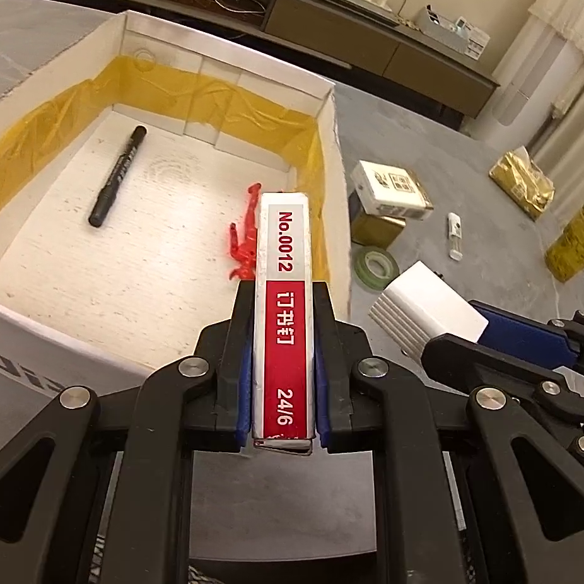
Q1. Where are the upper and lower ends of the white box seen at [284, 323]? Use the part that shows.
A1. [284, 193] and [284, 452]

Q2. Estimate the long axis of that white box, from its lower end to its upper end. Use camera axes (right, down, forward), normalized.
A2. x=-0.01, y=-0.95, z=0.30

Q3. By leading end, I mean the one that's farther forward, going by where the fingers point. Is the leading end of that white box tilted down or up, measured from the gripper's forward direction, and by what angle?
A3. 42 deg up.

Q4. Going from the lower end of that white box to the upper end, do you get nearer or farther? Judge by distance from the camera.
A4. Farther.

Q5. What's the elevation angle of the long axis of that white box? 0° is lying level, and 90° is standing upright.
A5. 14 deg.

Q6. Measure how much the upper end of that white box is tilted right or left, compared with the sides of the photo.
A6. 0 deg.

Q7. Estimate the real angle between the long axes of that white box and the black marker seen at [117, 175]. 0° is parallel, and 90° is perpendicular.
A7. 15 deg.

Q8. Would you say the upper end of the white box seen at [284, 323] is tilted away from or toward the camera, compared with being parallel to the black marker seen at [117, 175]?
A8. Toward.

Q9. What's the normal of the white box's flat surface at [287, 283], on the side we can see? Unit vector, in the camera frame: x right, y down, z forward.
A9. x=0.06, y=-0.33, z=-0.94

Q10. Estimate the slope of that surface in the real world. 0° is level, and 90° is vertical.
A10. 23 deg.

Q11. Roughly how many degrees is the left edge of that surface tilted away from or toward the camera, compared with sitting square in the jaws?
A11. 1 deg toward.

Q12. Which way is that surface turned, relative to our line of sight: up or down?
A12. Up.

